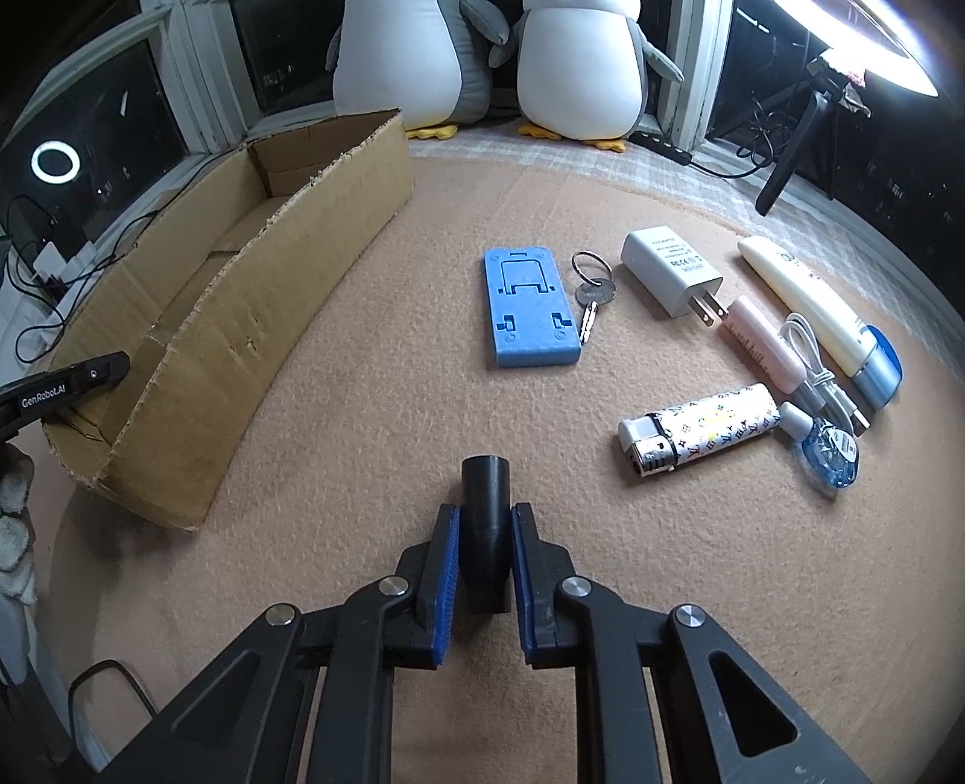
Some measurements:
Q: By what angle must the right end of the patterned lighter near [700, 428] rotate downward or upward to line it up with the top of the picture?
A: Turn it 19° down.
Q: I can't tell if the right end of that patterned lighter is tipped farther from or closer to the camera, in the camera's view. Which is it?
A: Farther.
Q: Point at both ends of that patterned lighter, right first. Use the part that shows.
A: [776, 400] and [623, 454]
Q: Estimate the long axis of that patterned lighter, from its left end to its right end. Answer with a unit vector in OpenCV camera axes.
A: x=0.97, y=-0.24, z=0.09
